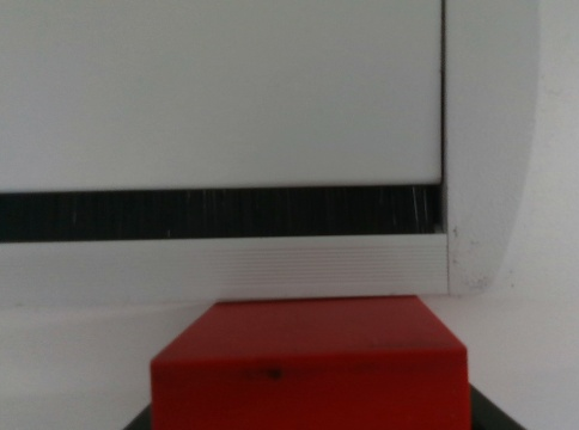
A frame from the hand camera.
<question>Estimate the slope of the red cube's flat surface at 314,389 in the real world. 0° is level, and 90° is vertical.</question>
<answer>8 degrees.</answer>
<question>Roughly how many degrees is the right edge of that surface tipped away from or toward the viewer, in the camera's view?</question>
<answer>0 degrees.</answer>
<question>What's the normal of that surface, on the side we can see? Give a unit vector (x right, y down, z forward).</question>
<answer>x=-0.05, y=-0.06, z=-1.00</answer>
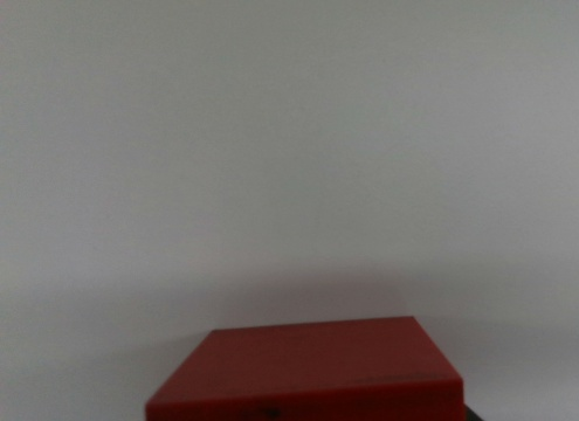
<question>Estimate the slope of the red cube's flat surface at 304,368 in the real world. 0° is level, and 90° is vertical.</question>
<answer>88 degrees.</answer>
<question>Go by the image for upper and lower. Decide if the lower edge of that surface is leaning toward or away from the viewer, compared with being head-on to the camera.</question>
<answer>Toward.</answer>
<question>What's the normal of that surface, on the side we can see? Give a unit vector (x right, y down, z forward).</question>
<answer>x=-0.05, y=-1.00, z=-0.07</answer>
